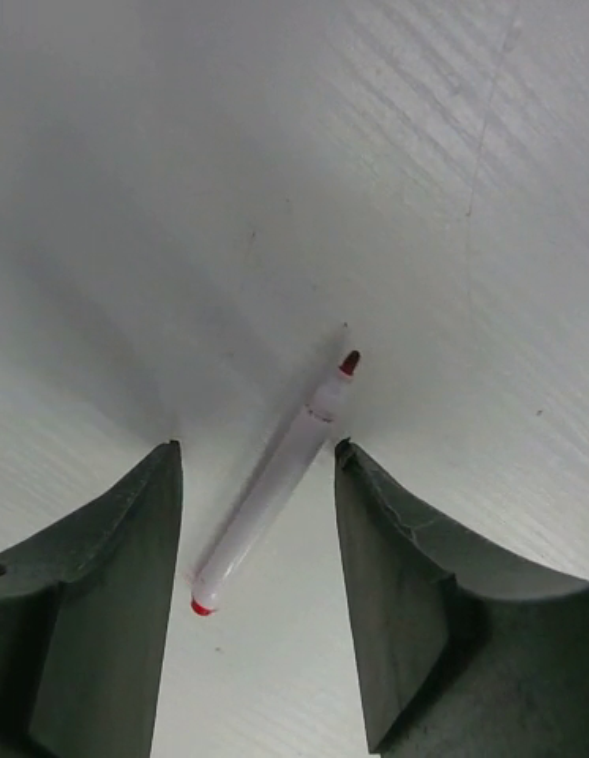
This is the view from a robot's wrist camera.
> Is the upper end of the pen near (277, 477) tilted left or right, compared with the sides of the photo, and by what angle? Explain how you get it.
Ends: upper (356, 350); lower (193, 611)
Result: 32° right.
